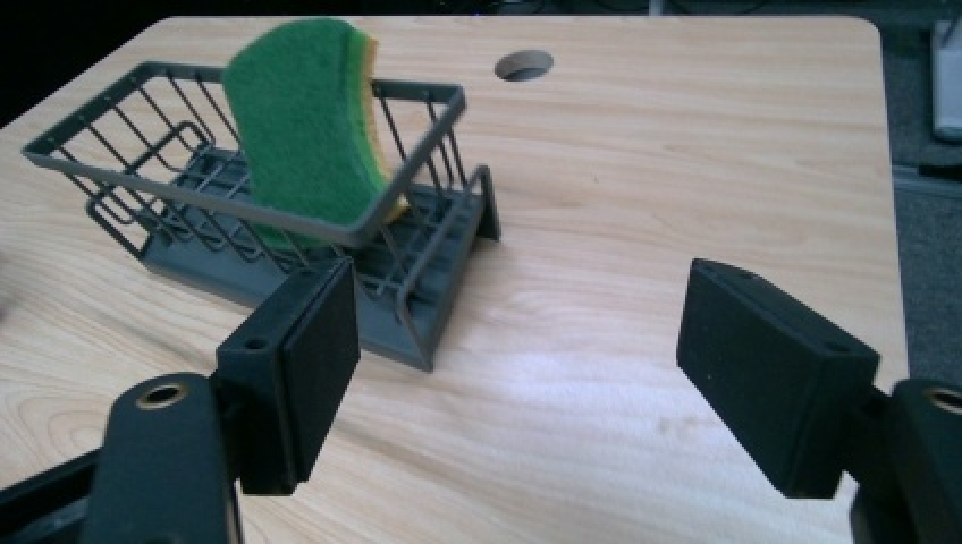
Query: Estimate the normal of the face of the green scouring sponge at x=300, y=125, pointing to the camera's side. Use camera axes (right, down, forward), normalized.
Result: (-0.37, 0.07, -0.93)
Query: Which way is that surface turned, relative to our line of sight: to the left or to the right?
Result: To the left.
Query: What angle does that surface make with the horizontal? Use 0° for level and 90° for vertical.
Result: 42 degrees.
